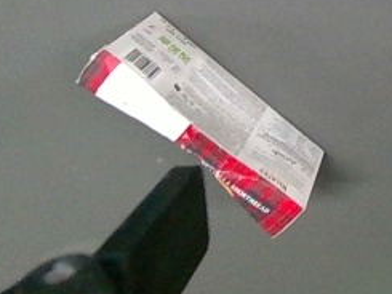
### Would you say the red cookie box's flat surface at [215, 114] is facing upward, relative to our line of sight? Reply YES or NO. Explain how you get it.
Normal (right, down, forward): x=0.55, y=-0.60, z=-0.58
Result: YES

